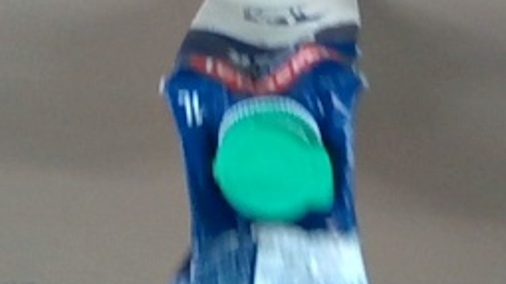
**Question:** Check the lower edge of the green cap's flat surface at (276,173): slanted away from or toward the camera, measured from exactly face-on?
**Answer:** away

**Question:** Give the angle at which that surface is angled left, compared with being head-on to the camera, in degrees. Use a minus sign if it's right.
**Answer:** 7

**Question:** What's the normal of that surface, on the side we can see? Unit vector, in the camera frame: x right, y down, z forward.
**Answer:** (-0.14, 0.34, -0.93)

